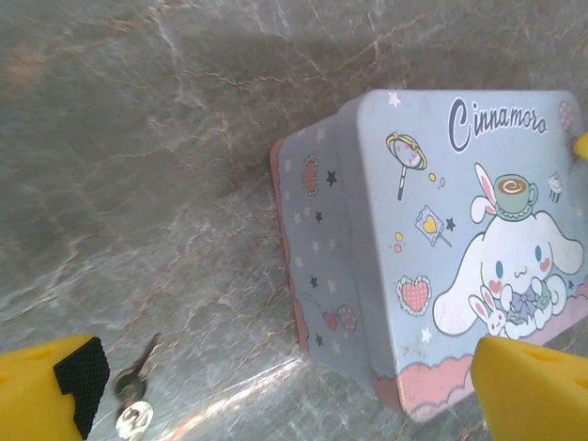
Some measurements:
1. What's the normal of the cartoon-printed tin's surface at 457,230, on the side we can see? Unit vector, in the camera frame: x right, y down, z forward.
[0.50, -0.03, -0.86]
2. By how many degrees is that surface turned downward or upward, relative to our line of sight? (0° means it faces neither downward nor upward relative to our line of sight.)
upward by 1°
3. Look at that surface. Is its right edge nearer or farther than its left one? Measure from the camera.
farther
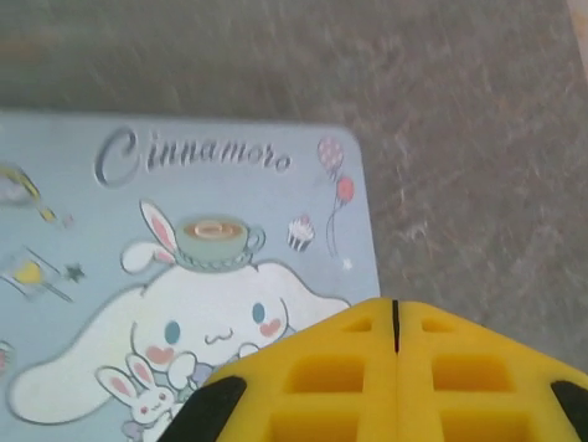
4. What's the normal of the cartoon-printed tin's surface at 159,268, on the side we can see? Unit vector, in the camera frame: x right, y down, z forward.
[0.50, -0.10, -0.86]
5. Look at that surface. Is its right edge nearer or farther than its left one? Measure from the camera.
farther
